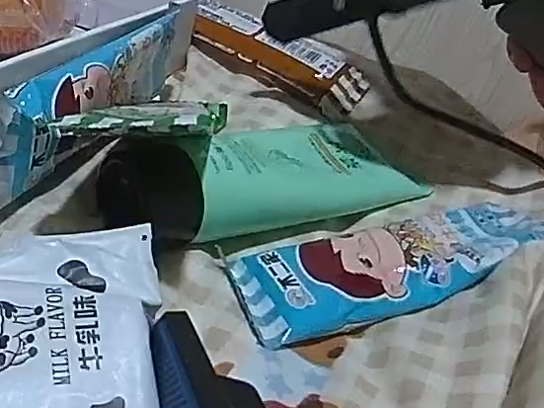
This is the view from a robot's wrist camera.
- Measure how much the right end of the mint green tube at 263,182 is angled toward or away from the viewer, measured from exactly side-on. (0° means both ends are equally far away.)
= Away from the viewer by 47 degrees.
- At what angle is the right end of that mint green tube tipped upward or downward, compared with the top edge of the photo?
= Upward by 6 degrees.
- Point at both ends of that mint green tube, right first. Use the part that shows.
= 427,165 and 97,197
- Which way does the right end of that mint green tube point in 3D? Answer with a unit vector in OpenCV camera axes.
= x=0.72, y=-0.09, z=0.69
